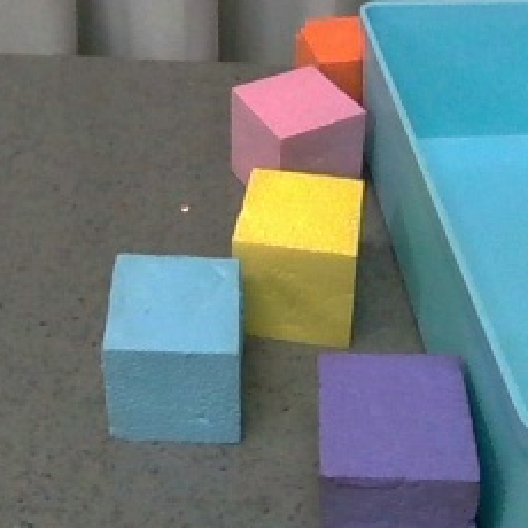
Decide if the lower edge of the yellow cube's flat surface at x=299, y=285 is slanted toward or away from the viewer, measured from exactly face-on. Away
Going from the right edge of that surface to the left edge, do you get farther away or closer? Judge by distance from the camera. Farther away
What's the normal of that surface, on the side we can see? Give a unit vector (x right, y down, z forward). [-0.16, 0.66, -0.73]
